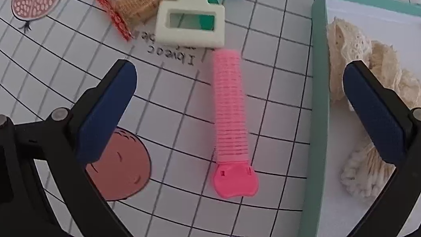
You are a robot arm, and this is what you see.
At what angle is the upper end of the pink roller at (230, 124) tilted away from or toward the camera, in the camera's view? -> Away from the camera by 6°.
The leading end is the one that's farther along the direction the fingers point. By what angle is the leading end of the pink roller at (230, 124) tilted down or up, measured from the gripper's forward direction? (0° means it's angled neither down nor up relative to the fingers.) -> Up by 38°.
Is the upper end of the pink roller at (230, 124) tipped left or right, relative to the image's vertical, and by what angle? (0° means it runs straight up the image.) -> Left by 4°.
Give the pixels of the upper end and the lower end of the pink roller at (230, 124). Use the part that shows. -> (226, 49) and (236, 197)
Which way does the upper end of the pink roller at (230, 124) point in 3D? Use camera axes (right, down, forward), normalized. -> (-0.03, -0.99, 0.12)
